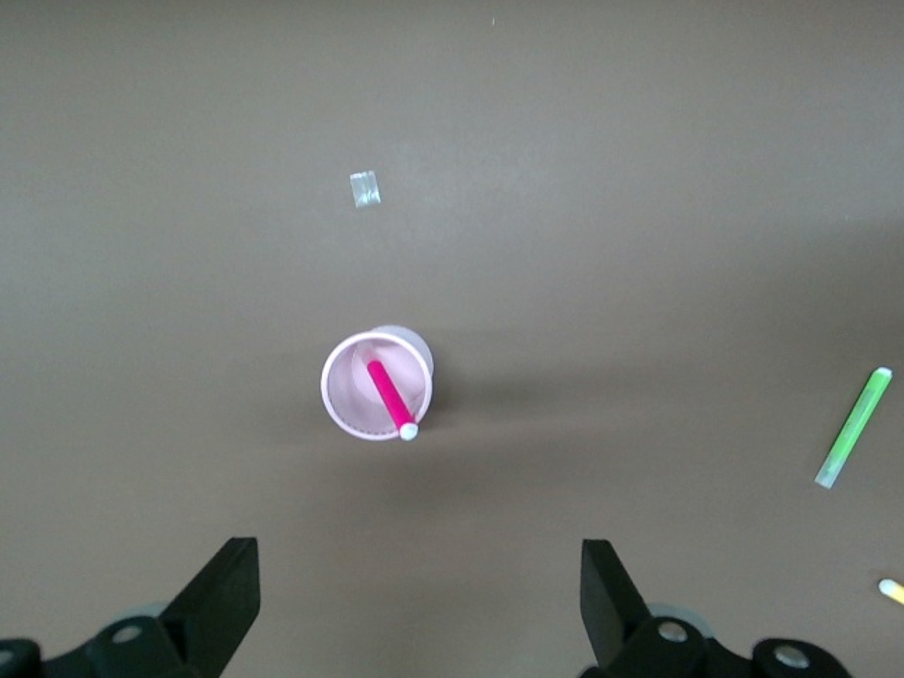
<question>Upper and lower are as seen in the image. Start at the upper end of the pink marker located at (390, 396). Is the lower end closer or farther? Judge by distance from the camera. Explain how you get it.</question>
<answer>Ends: lower (413, 439); upper (367, 353)
Axis, upper to lower (right, down, forward): x=0.40, y=0.52, z=-0.75
Result: Closer</answer>
